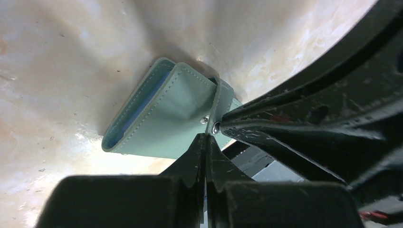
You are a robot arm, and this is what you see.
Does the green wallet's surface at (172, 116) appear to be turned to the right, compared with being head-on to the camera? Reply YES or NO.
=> YES
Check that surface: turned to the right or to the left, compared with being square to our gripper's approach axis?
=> to the right
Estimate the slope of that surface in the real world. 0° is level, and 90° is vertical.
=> 2°
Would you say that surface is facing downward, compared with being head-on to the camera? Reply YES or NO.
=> YES
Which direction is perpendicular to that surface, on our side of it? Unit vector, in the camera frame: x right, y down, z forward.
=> x=0.52, y=0.61, z=-0.60
